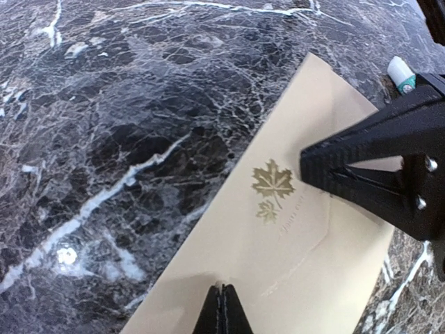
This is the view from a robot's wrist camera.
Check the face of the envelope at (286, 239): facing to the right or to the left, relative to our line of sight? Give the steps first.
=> Normal (right, down, forward): (0.19, -0.32, -0.93)
Result: right
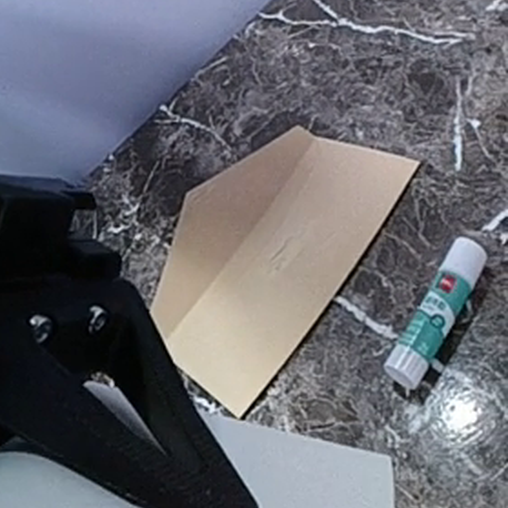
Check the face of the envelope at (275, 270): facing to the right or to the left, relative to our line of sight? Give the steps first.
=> Normal (right, down, forward): (-0.47, -0.56, -0.68)
Result: left
